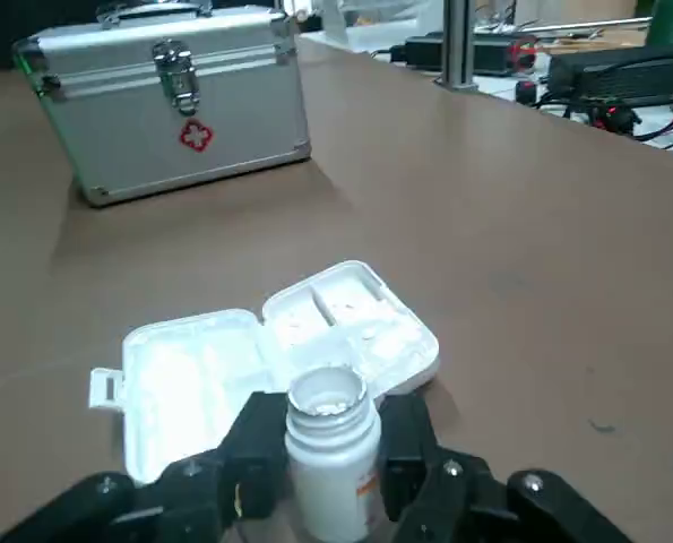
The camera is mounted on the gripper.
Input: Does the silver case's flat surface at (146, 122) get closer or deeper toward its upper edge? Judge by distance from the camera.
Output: closer
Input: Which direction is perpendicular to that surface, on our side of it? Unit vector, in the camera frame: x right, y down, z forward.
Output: x=0.35, y=0.51, z=-0.79
